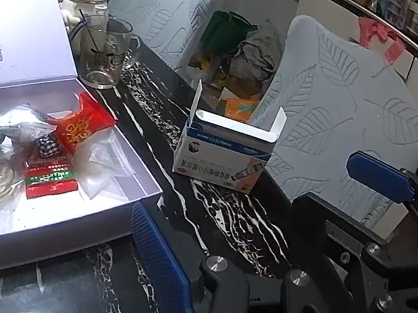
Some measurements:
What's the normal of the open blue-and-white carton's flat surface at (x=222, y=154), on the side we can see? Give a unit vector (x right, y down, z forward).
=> [0.02, 0.59, -0.81]
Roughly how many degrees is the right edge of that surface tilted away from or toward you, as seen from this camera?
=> Away by 4 degrees
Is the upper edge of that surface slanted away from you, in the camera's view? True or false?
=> False
